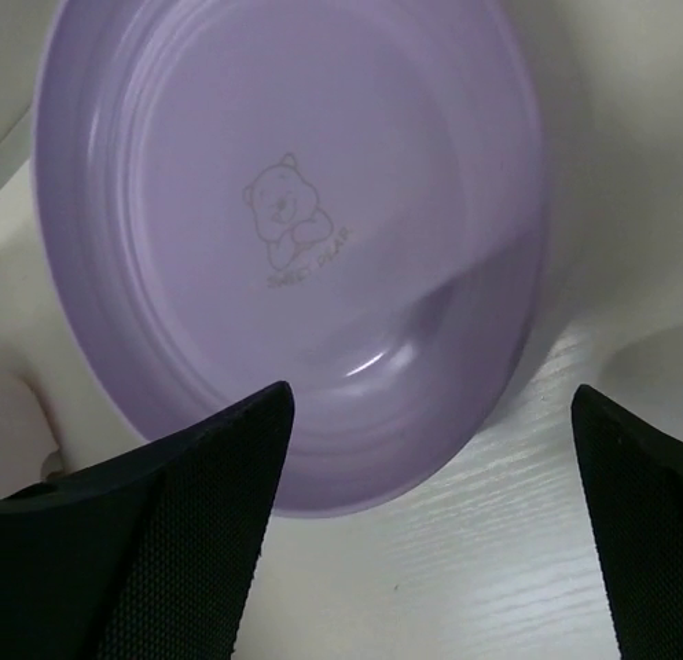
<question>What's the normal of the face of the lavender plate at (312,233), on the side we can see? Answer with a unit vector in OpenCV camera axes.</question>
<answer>x=-0.56, y=0.17, z=-0.81</answer>
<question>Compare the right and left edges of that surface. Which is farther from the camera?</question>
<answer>left</answer>
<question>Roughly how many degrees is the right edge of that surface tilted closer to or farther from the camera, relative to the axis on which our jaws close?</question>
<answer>closer by 23°</answer>
